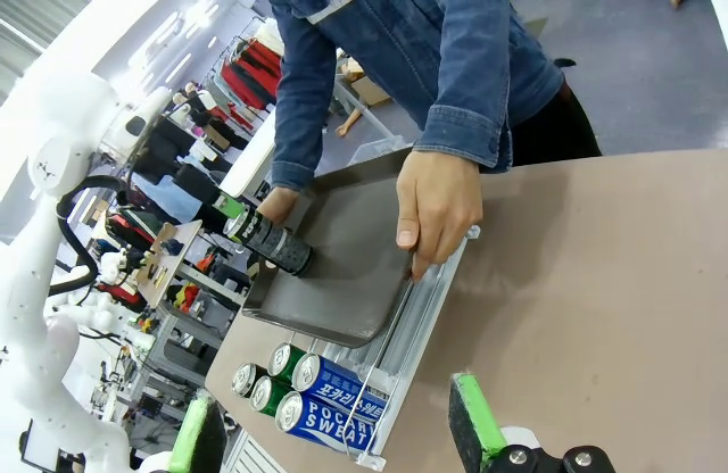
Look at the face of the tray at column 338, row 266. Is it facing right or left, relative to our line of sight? Left
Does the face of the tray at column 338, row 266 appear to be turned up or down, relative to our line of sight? Up
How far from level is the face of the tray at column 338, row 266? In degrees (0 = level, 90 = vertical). 0 degrees
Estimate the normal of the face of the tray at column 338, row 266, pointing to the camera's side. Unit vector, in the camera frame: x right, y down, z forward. (-0.69, -0.53, -0.49)
